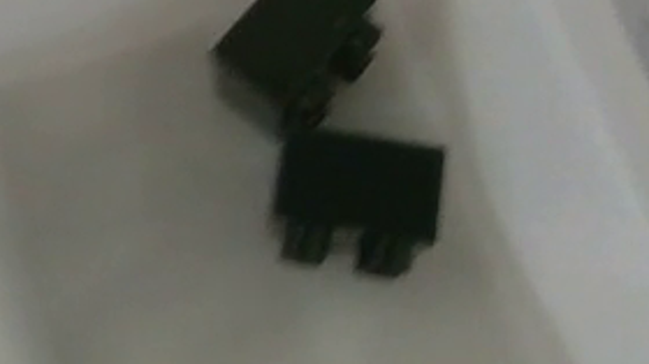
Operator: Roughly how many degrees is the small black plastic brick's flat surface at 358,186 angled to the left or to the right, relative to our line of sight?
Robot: right by 8 deg
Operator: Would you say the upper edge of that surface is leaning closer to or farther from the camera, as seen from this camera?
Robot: farther
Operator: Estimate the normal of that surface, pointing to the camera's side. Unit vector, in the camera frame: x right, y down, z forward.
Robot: x=0.10, y=-0.17, z=-0.98
